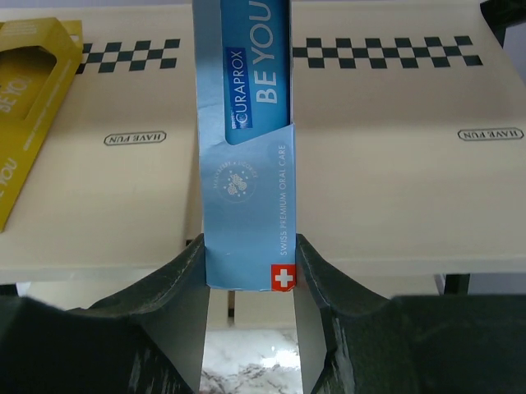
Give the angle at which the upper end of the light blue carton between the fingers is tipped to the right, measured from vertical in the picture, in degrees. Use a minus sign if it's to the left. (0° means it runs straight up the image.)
-3

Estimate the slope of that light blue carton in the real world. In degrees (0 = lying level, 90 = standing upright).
36 deg

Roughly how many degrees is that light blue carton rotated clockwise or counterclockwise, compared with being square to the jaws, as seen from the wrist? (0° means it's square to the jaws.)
counterclockwise by 3 deg

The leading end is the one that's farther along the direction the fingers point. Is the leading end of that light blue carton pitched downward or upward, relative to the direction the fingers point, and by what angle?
upward by 46 deg

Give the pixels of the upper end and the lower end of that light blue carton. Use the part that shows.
239,0 and 255,290

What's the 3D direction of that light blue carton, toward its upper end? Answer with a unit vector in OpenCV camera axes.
[-0.05, -0.99, -0.10]

